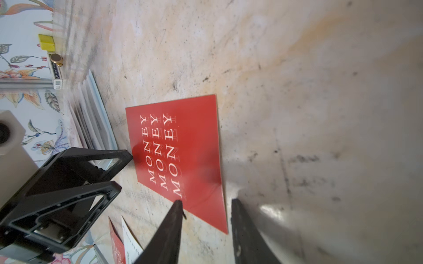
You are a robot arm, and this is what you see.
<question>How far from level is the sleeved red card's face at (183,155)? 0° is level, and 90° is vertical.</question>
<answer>0 degrees</answer>
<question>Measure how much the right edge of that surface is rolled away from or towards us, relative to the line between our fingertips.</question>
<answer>towards us by 40 degrees</answer>
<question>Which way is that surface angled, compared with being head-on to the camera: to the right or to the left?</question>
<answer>to the left</answer>
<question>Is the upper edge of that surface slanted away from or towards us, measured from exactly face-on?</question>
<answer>towards us</answer>
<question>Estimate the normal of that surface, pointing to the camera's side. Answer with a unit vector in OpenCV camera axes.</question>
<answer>(-0.62, 0.19, -0.76)</answer>
